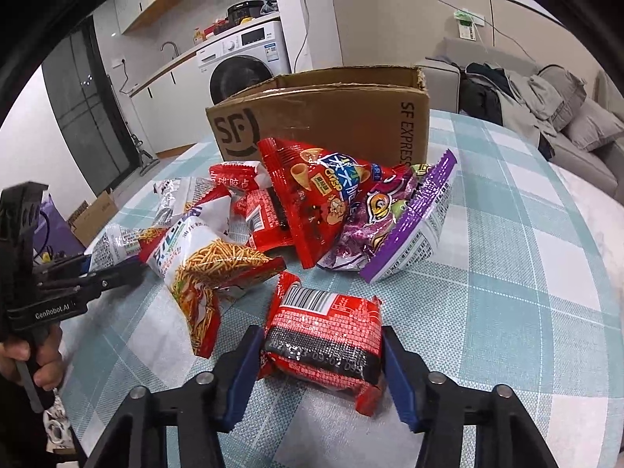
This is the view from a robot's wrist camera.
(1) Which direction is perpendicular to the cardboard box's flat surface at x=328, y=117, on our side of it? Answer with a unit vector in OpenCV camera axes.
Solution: (-0.39, 0.66, -0.64)
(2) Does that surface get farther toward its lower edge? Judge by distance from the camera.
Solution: Yes
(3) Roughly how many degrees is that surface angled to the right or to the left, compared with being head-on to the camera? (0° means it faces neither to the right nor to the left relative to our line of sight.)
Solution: To the left by 21°
